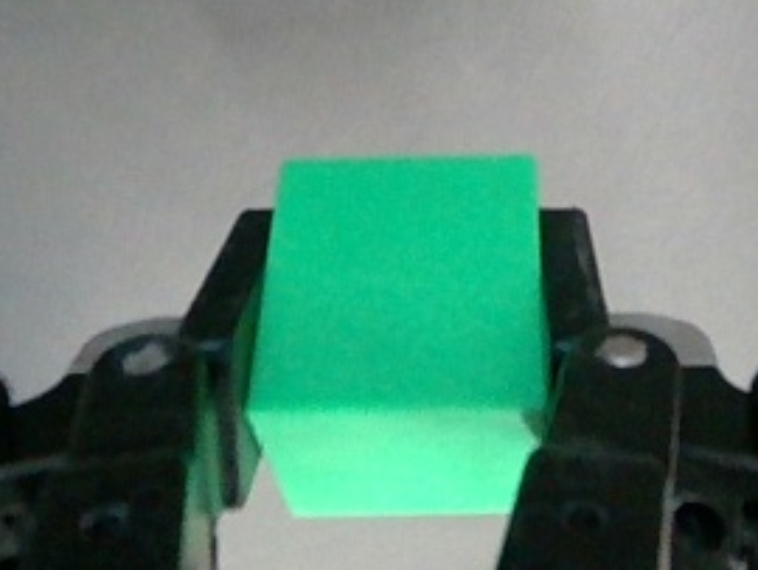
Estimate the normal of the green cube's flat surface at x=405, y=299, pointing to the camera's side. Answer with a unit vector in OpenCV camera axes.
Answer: (-0.04, -0.45, -0.89)
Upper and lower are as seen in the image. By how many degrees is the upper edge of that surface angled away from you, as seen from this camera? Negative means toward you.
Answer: 26
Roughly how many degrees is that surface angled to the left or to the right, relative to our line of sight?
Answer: left by 1 degree
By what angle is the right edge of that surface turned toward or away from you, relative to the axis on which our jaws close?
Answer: away by 3 degrees
